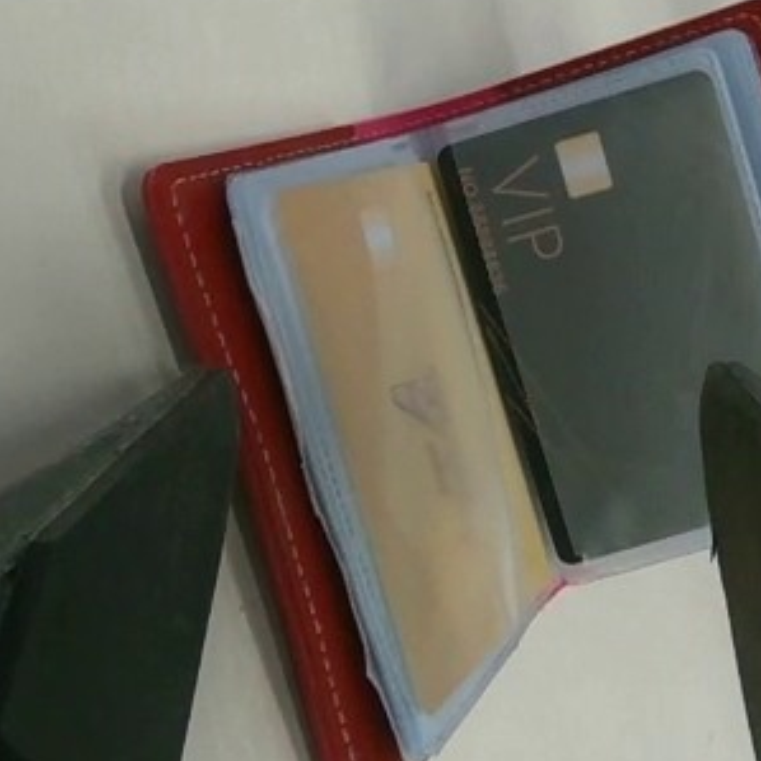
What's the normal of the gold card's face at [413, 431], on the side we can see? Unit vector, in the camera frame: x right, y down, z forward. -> x=0.76, y=-0.14, z=-0.63
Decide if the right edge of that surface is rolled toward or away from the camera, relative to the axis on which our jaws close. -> Away from the camera
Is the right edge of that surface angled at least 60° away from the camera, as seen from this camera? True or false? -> False
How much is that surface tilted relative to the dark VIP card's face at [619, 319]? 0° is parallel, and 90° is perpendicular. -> 69°
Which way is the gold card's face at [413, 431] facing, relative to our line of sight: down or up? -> Up
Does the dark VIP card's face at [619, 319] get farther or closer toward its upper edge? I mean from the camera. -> Closer
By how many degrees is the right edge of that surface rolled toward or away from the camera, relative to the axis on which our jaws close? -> Toward the camera by 11°
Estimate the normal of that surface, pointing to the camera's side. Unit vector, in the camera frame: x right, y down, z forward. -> x=-0.28, y=0.20, z=-0.94
